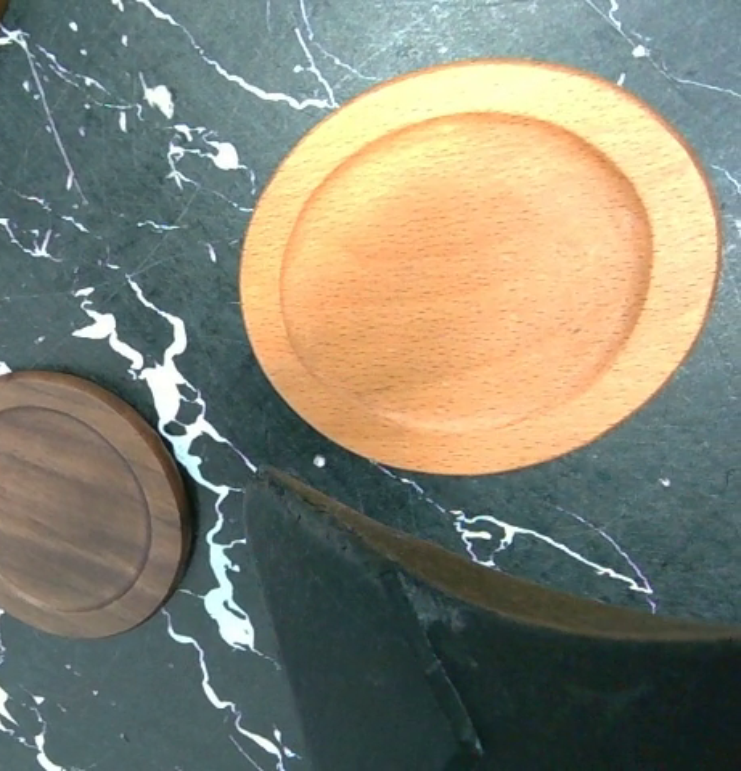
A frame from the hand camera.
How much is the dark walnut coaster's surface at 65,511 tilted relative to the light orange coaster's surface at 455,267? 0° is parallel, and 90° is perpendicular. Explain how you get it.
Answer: Normal (right, down, forward): x=-0.06, y=0.27, z=-0.96
Other normal: x=-0.06, y=0.26, z=-0.96
Result: 0 degrees
